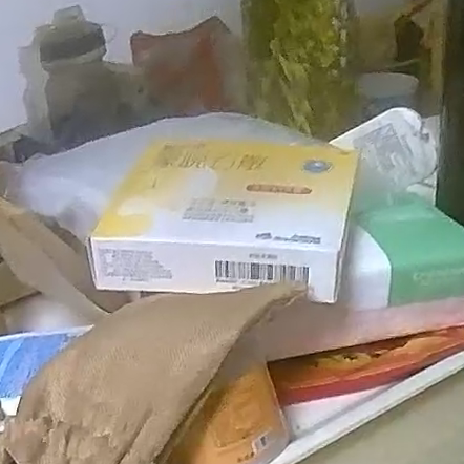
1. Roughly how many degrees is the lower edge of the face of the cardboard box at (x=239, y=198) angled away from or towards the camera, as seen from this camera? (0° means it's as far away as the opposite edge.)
towards the camera by 60°
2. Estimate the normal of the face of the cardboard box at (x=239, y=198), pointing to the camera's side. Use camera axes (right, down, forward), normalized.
(-0.03, -0.85, -0.53)
